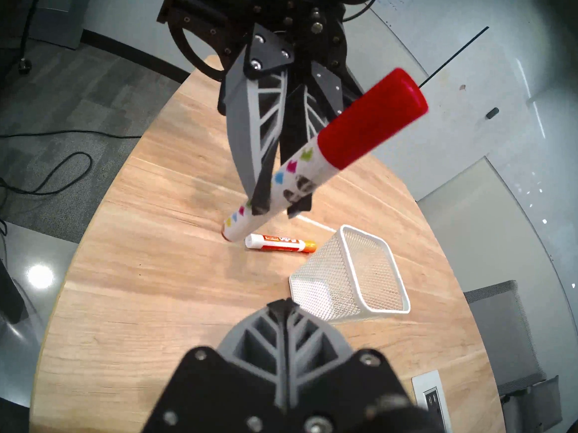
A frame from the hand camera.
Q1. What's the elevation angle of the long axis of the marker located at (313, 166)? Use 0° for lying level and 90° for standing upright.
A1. 78 degrees.

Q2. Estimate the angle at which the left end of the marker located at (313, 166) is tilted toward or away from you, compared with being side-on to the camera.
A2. Away by 44 degrees.

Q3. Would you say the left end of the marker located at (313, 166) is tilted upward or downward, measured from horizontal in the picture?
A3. Down.

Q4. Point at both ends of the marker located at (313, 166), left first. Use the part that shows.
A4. (226, 241) and (415, 83)

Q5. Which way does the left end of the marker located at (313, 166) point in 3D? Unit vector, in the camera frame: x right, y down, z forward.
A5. [-0.57, 0.40, 0.72]

